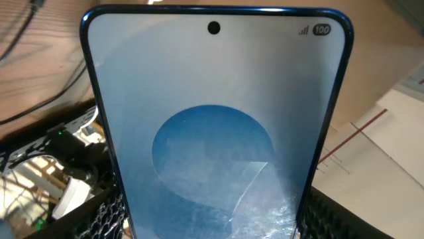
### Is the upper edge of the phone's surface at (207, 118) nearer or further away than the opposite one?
nearer

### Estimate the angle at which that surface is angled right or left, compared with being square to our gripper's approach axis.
left by 3 degrees

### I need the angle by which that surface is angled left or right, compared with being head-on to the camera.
left by 5 degrees

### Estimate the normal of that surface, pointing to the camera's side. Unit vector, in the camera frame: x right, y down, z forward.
x=-0.06, y=0.41, z=-0.91

